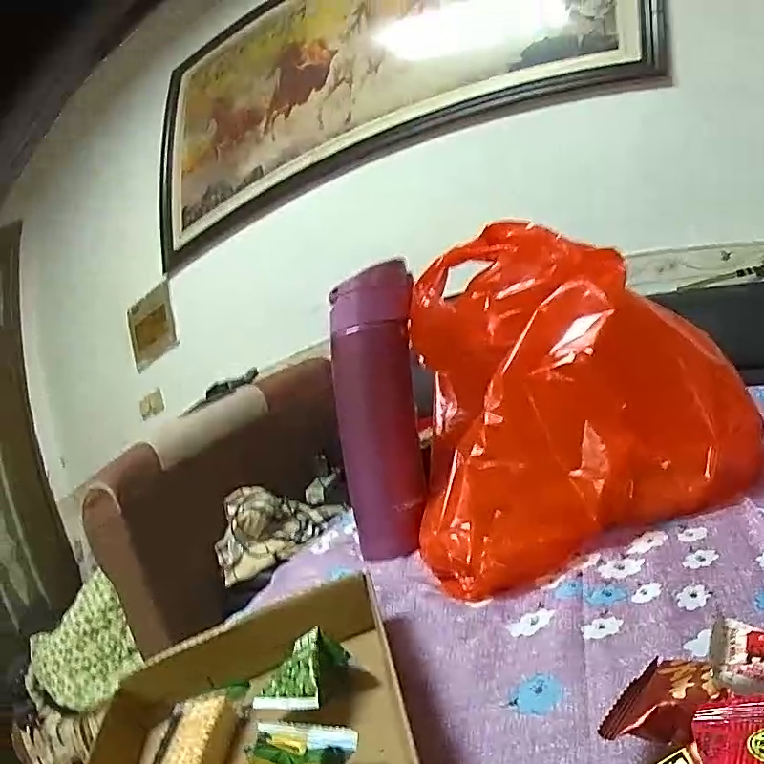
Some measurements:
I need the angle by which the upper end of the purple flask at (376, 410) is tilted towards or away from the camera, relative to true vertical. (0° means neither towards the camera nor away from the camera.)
7 deg away
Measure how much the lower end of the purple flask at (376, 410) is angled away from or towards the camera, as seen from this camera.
0 deg
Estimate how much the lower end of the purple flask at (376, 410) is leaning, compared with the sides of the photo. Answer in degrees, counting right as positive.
8
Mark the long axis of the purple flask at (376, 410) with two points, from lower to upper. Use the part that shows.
(403, 555) and (364, 264)
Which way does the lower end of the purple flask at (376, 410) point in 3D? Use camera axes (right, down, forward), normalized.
[0.18, 0.98, -0.05]
